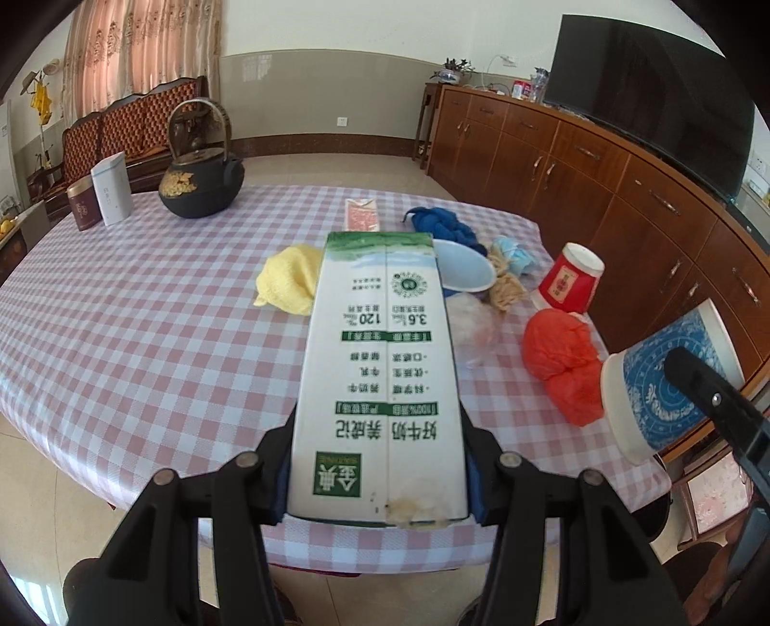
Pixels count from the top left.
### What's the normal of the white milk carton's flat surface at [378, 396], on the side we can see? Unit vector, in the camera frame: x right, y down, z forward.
(0.02, -0.62, -0.79)

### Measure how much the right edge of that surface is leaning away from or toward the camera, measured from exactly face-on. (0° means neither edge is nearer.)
0 deg

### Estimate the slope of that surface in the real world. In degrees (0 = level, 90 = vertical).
10 deg

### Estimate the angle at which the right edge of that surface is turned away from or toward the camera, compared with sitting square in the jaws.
toward the camera by 1 deg

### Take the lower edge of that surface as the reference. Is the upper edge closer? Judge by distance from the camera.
no

